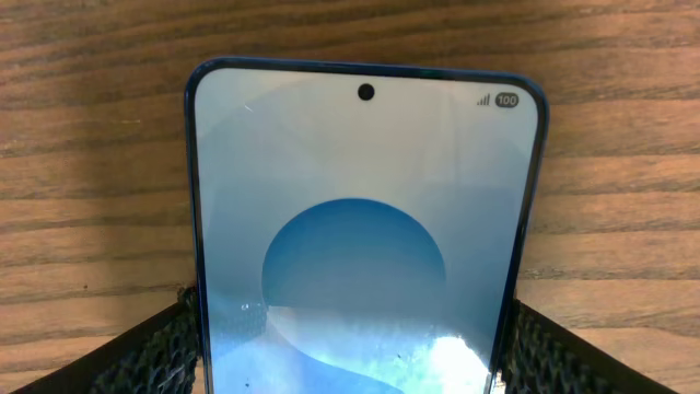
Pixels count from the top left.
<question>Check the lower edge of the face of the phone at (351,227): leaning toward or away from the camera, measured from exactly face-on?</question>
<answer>Away from the camera.</answer>
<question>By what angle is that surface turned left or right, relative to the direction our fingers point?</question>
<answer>0°.</answer>
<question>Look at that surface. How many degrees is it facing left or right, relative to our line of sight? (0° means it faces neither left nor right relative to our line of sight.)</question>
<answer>1° left.</answer>
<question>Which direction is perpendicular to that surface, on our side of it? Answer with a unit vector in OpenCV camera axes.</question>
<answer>x=-0.01, y=0.26, z=-0.97</answer>
